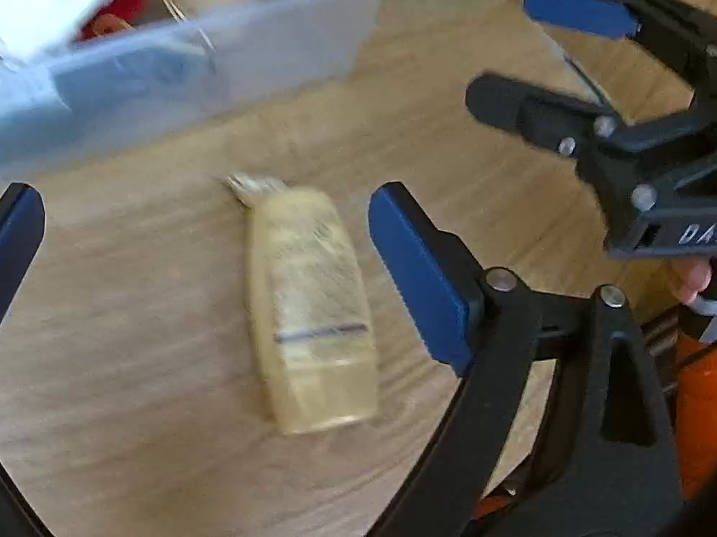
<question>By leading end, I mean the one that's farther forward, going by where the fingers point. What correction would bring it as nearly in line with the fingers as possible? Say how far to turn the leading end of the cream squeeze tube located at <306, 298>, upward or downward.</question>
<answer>turn it down by 27 degrees</answer>
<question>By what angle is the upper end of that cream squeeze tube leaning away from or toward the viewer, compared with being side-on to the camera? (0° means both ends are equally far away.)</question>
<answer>away by 18 degrees</answer>
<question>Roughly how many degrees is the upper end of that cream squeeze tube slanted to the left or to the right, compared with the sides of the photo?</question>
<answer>left by 11 degrees</answer>
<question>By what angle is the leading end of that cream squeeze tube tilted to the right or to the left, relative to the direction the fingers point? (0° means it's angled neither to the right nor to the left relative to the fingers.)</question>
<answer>left by 5 degrees</answer>
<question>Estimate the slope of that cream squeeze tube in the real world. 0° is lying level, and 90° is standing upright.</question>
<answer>2 degrees</answer>
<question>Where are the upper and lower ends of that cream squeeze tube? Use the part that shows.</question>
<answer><278, 164> and <330, 429></answer>
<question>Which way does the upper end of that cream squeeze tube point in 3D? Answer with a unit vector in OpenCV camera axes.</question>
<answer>(-0.26, -0.91, 0.31)</answer>
